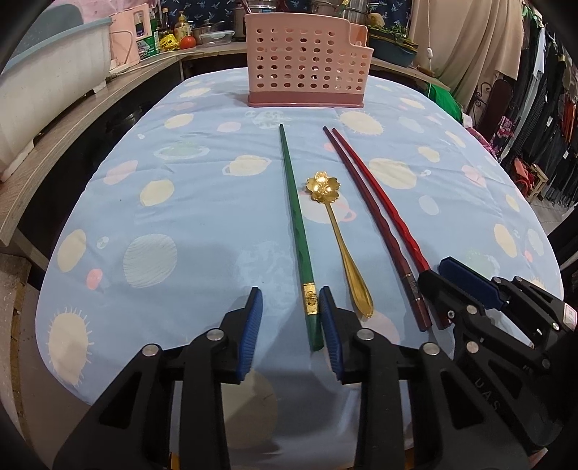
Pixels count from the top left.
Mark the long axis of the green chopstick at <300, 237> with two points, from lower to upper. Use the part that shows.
<317, 351> and <280, 124>

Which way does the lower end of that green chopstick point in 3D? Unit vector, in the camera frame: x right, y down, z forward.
[0.11, 0.81, -0.58]

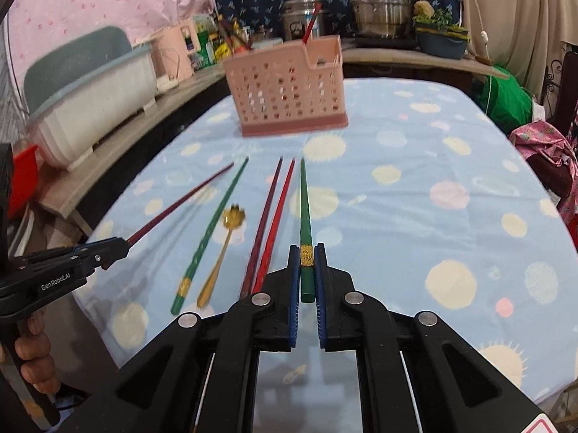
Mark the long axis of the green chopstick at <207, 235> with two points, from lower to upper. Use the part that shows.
<173, 315> and <248, 157>

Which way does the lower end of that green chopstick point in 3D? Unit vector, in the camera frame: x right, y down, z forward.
[-0.18, 0.73, -0.66]

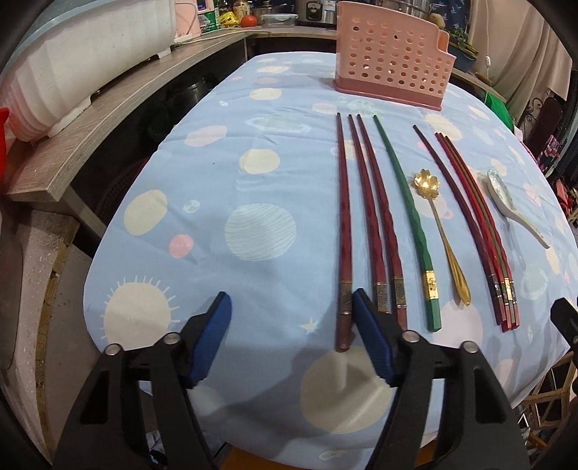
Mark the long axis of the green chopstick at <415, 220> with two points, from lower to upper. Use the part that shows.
<435, 331> and <374, 115>

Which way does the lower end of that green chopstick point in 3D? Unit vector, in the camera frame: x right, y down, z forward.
[-0.07, 0.85, -0.53]

